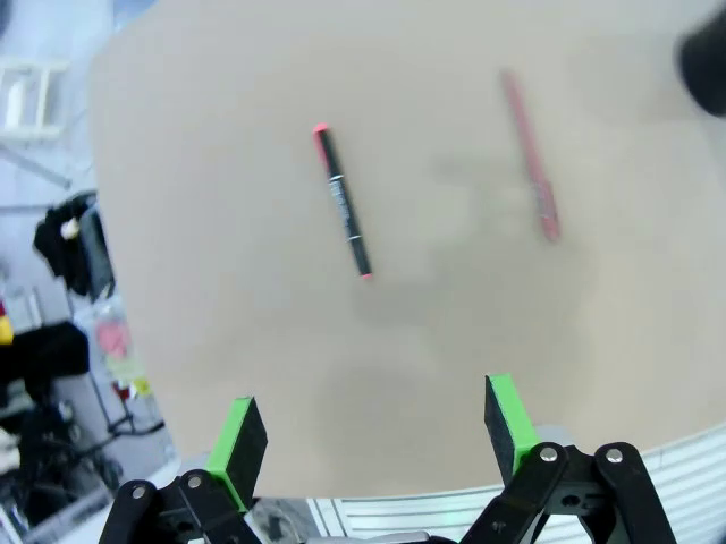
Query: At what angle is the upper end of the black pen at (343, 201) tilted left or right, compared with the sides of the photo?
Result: 18 degrees left
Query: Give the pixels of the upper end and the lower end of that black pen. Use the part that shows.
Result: (318, 124) and (367, 277)
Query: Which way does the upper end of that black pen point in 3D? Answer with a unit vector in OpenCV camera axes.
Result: x=-0.30, y=-0.95, z=-0.06
